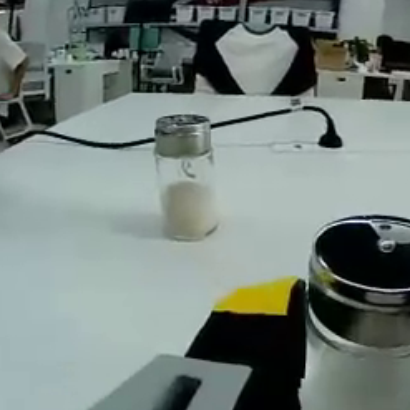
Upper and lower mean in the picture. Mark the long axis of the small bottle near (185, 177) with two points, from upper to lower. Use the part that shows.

(183, 115) and (192, 240)

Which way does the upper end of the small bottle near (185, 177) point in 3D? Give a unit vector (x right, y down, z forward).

(-0.06, -0.92, -0.38)

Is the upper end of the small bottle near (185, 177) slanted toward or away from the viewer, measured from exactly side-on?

toward the viewer

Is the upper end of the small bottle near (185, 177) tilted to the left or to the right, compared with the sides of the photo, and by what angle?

4° to the left

